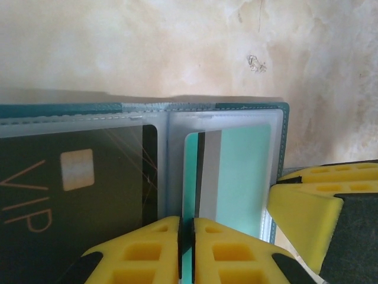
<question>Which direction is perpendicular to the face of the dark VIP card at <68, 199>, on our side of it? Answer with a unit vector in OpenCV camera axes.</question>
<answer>x=0.67, y=0.19, z=-0.72</answer>
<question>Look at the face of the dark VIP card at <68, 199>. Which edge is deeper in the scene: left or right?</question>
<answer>right</answer>
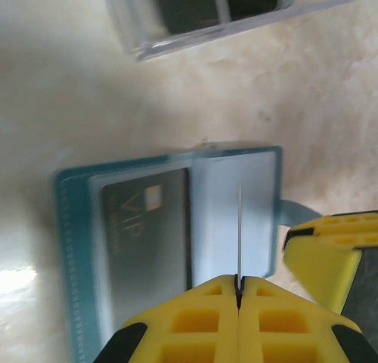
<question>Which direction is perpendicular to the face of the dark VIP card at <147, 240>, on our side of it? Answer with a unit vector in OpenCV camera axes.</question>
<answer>x=0.64, y=0.19, z=-0.75</answer>
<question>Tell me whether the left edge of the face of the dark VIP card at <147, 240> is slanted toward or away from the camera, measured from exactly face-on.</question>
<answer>toward</answer>
